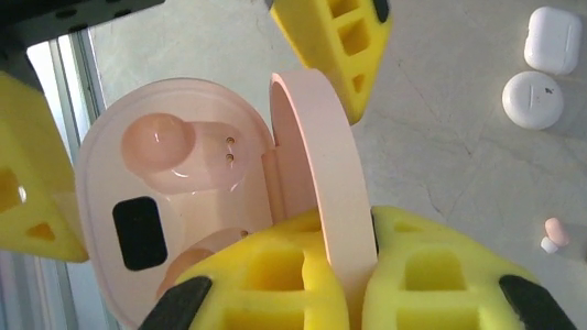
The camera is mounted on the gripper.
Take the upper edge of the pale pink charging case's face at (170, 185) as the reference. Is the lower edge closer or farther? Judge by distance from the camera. Farther.
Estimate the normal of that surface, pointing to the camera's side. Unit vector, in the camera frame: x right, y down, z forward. [0.24, 0.22, -0.95]
